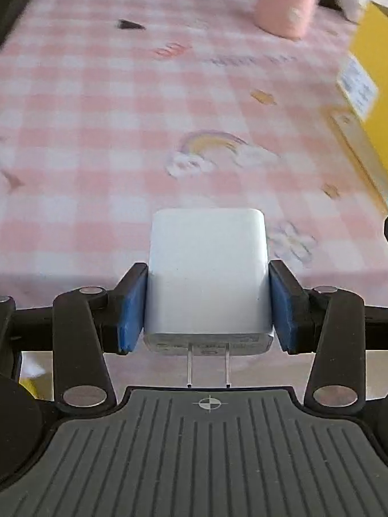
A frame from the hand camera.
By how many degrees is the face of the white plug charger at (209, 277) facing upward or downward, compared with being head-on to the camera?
26 degrees up
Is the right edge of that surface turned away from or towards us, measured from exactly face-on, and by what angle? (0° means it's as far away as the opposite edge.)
3 degrees towards
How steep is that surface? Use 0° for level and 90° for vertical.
16 degrees
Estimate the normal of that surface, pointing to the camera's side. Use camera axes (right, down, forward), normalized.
(-0.08, -0.48, -0.87)
